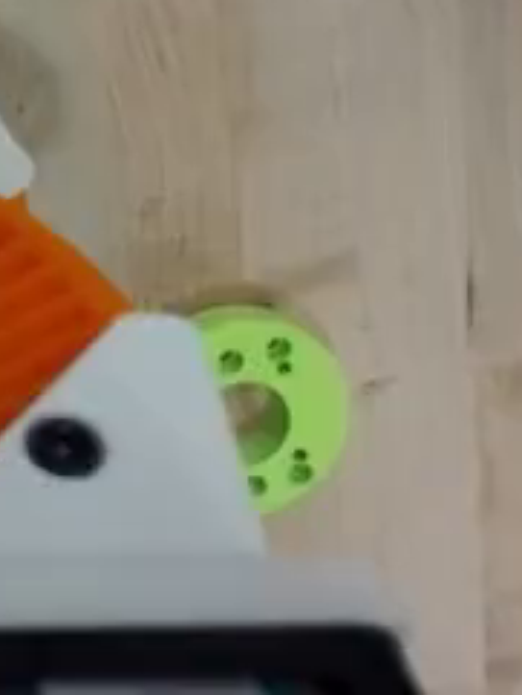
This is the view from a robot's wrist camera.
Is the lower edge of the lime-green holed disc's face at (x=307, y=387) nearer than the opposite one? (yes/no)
No.
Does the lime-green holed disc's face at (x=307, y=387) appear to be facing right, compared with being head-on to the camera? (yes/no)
Yes.
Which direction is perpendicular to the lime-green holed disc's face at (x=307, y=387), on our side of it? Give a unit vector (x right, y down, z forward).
[0.38, 0.39, -0.84]
